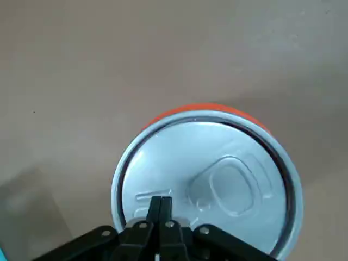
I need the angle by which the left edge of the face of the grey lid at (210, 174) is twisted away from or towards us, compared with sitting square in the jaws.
away by 4°
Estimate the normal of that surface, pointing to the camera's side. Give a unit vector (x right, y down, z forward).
[-0.07, 0.04, -1.00]
